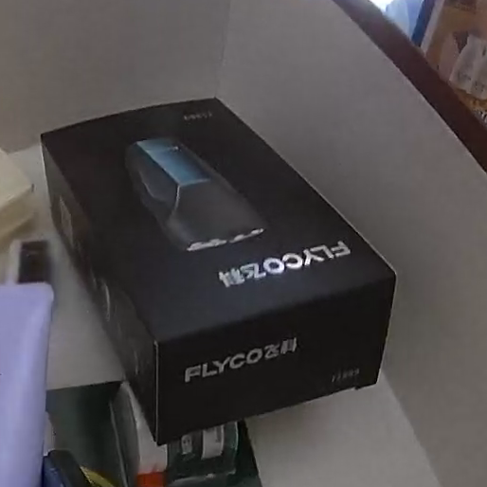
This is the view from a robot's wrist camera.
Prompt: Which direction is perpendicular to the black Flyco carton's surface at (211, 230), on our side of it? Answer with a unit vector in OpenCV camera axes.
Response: (0.06, -0.79, -0.61)

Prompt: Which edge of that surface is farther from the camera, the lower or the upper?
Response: upper

